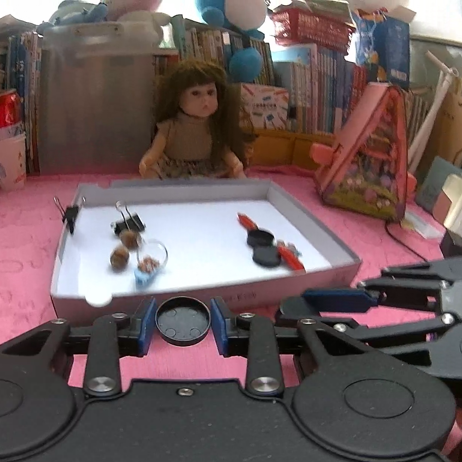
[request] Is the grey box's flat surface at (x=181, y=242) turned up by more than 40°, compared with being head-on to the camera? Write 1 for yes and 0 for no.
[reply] 1
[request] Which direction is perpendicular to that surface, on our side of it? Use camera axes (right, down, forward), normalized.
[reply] x=0.17, y=-0.85, z=-0.50
